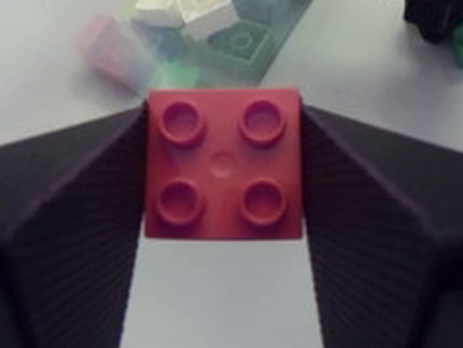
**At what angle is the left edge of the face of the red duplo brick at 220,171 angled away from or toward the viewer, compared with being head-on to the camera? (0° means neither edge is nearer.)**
4 degrees away from the viewer.

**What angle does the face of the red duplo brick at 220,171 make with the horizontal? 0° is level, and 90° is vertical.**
27 degrees.

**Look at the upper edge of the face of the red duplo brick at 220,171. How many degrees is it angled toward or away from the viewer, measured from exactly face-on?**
3 degrees away from the viewer.

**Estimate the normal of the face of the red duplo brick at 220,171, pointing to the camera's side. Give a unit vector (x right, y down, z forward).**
(-0.05, -0.05, -1.00)

